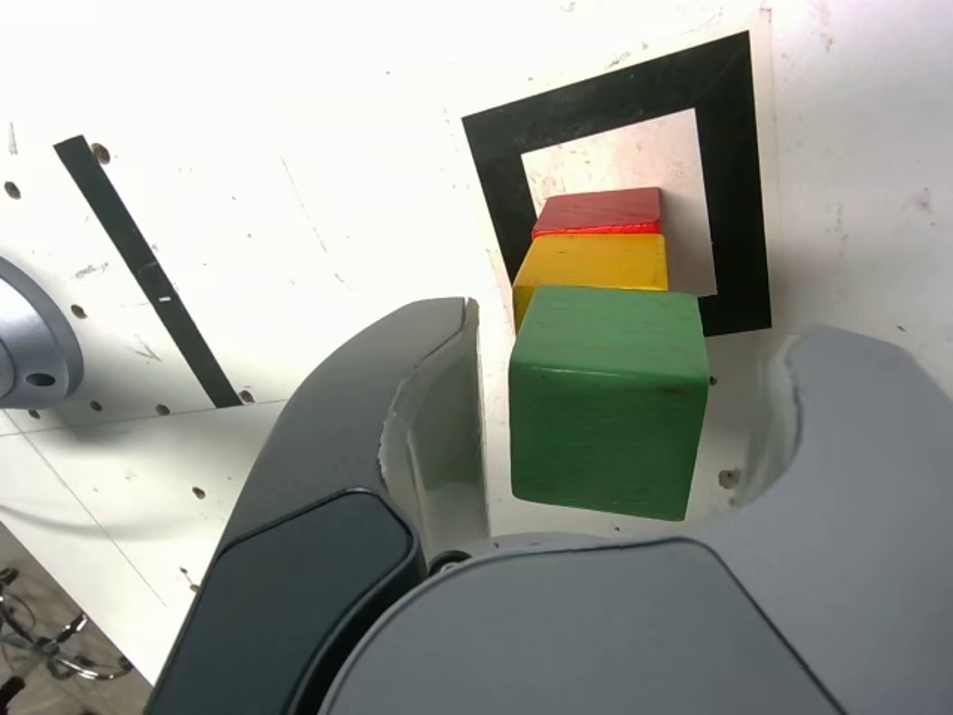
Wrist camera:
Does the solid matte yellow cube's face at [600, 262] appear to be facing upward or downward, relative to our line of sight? up
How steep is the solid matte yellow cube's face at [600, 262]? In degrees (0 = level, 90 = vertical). 88 degrees
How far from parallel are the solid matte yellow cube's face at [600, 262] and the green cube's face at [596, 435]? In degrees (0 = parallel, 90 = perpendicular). 79 degrees
